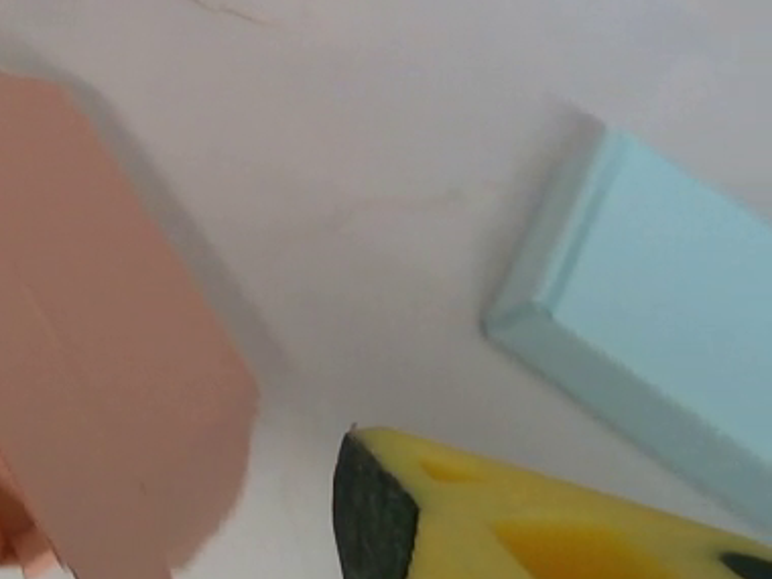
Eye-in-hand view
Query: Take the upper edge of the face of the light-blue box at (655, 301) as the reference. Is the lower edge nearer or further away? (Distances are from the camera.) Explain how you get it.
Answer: Normal (right, down, forward): [0.42, -0.26, -0.87]
Result: Nearer.
